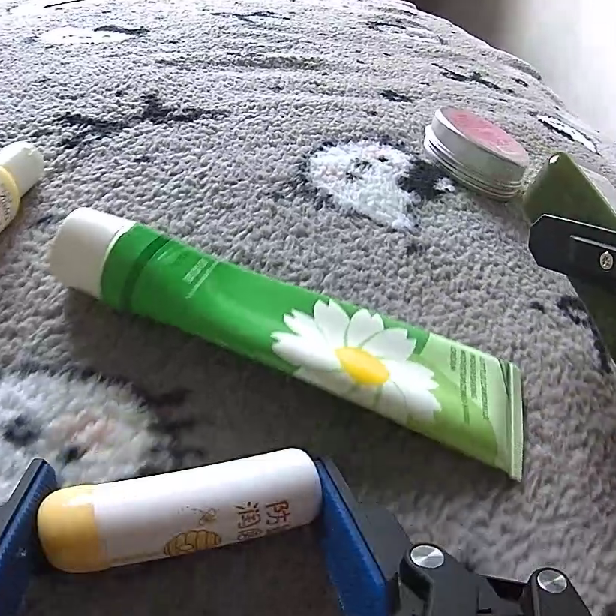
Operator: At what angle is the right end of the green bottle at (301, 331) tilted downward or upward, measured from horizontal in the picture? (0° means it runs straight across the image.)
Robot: down by 22°
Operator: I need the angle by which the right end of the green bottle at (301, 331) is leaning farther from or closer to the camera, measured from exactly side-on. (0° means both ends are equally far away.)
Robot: farther by 7°
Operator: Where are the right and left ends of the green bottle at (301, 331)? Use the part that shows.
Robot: (539, 436) and (54, 238)
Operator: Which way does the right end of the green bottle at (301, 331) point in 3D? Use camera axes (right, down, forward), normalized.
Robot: x=0.93, y=0.37, z=0.08
